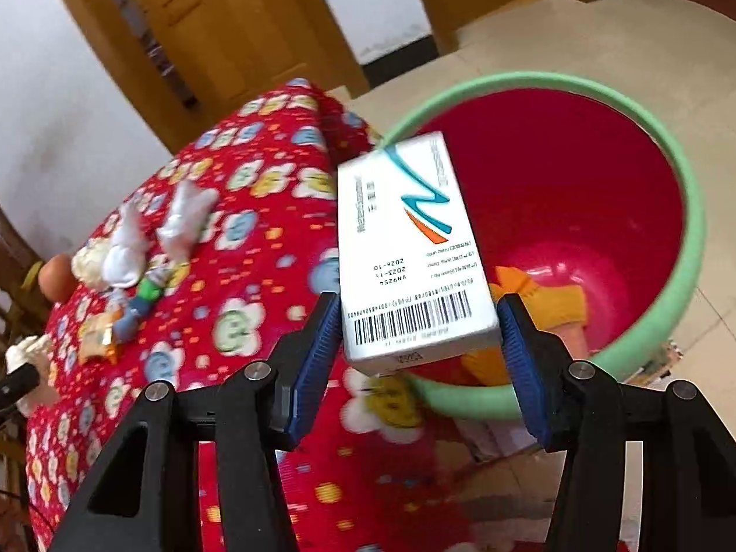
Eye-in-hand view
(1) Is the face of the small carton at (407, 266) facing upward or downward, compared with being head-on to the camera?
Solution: Upward
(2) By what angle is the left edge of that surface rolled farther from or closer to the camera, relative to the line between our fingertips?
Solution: 14 degrees farther from the camera
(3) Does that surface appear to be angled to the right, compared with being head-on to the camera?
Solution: No
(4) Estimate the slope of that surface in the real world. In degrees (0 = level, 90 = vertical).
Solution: 8 degrees
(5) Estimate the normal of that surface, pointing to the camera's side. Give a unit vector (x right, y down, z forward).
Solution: x=-0.37, y=-0.40, z=-0.84
